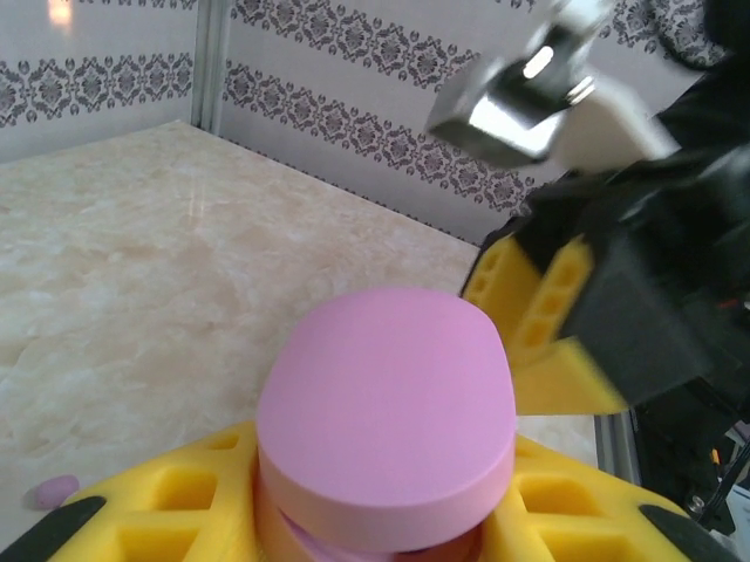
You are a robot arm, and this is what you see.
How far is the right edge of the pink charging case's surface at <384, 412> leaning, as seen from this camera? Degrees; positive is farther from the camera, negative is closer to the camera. 1
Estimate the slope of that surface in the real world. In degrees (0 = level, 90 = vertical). 16°
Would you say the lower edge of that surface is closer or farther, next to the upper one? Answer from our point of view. closer
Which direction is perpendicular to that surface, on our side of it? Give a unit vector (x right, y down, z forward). [0.00, -0.84, -0.55]
